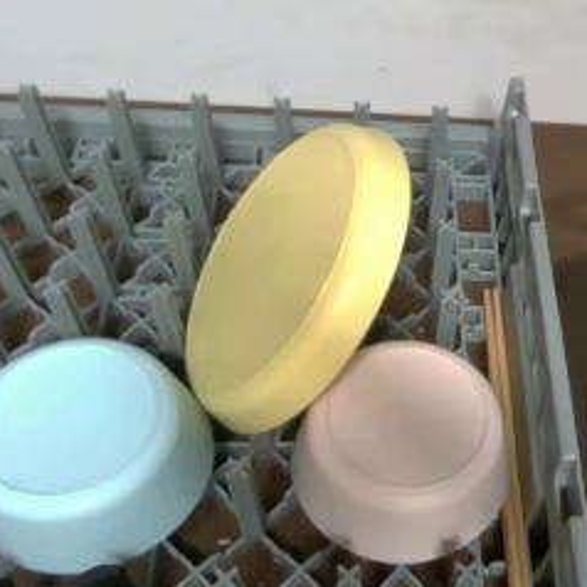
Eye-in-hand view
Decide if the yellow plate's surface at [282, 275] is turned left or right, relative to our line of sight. Left.
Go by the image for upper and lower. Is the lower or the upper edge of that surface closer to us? Lower.
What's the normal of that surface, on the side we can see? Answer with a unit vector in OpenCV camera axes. x=-0.80, y=-0.40, z=-0.45
